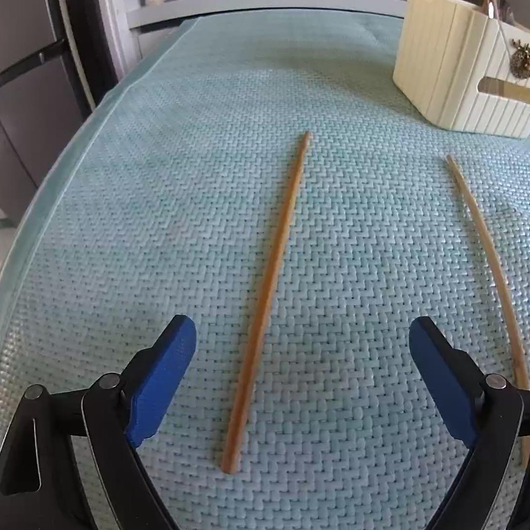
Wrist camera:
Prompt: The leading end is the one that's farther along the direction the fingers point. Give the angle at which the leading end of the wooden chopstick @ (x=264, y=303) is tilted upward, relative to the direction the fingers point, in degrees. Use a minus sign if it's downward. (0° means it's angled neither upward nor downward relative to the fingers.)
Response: 38

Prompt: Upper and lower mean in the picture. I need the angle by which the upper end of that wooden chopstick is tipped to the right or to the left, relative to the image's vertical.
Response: Right by 14 deg.

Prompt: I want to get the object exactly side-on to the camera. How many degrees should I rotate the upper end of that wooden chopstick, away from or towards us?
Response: Turn it towards us by 33 deg.

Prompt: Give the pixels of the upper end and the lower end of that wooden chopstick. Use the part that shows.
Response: (x=308, y=131) and (x=226, y=472)

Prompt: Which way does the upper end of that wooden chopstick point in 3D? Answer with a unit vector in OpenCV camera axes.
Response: x=0.23, y=-0.84, z=0.50

